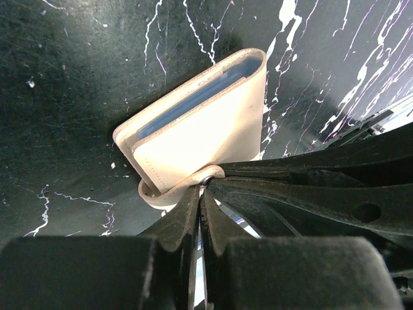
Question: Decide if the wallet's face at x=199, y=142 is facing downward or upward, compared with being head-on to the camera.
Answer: downward

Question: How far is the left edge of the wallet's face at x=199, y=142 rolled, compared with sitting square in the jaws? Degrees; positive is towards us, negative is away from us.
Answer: 34

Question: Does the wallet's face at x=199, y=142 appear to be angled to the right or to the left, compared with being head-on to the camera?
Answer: to the right

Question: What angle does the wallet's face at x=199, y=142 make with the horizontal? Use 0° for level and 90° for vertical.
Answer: 2°

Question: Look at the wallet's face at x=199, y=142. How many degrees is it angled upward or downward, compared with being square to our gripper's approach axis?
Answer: downward by 4°

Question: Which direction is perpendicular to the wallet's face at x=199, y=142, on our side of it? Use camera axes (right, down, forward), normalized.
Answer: x=0.56, y=0.67, z=-0.49

